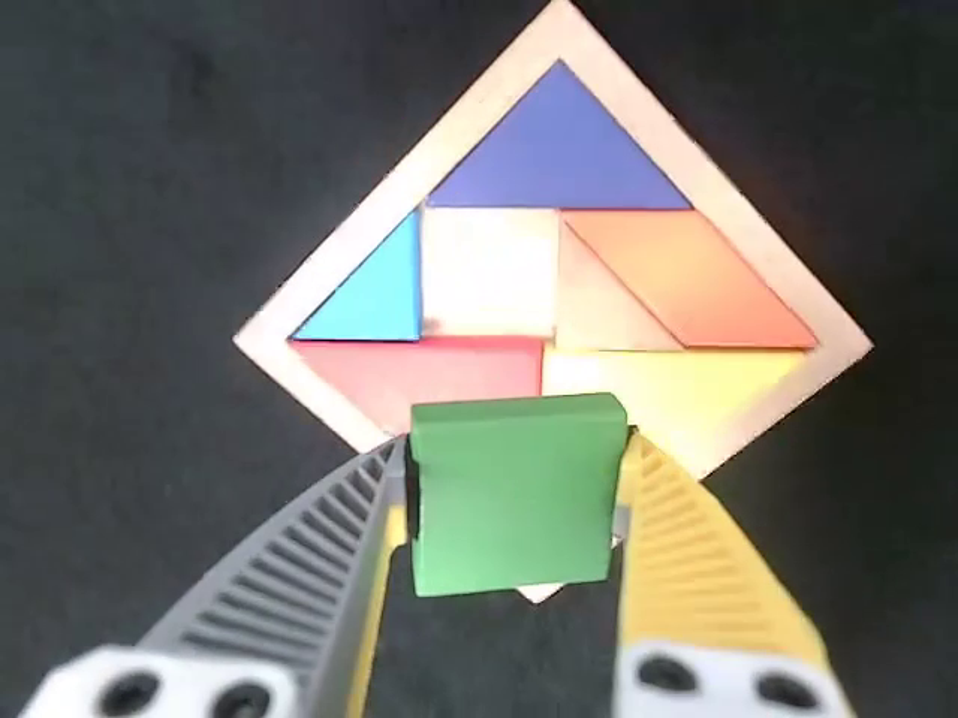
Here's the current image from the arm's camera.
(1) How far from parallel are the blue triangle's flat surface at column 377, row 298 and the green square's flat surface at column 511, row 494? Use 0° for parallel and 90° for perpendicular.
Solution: 11°
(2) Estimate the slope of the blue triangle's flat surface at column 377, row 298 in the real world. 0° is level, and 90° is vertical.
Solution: 5°
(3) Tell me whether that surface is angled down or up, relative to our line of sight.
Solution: down
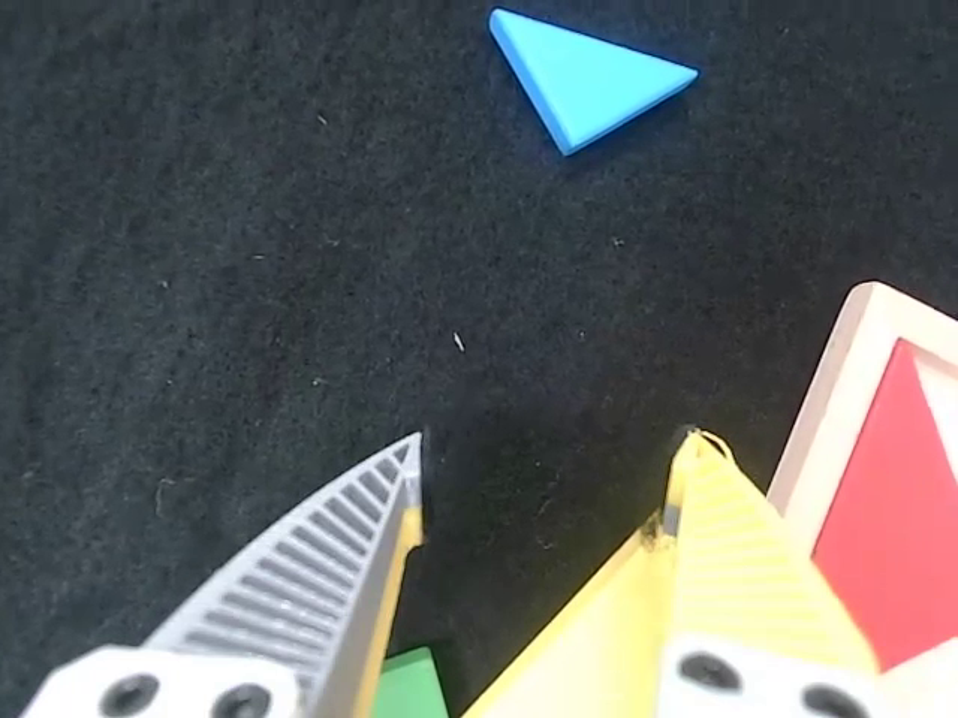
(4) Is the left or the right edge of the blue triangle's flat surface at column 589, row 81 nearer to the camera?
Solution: left
